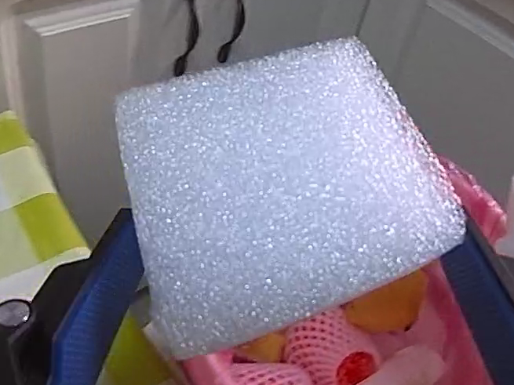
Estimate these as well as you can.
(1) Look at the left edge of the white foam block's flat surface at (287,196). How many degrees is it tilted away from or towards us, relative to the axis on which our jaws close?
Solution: 8 deg towards
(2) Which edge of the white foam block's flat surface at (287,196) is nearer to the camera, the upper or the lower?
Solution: lower
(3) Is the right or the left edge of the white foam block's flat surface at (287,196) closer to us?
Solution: left
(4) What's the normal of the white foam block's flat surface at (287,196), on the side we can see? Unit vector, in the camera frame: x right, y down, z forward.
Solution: [0.09, -0.32, -0.94]
